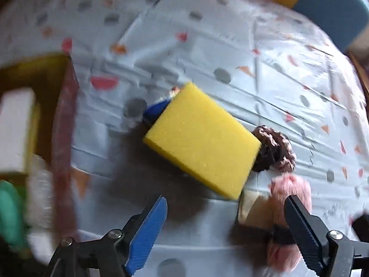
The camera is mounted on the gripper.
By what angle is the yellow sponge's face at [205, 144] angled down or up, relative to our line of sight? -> up by 11 degrees
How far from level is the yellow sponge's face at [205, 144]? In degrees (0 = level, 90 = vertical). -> 11 degrees
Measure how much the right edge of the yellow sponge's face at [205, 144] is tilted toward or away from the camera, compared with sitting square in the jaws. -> away by 31 degrees
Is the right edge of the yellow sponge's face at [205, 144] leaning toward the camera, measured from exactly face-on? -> no
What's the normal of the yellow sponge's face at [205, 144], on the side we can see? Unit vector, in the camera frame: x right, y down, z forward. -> x=0.34, y=-0.20, z=-0.92
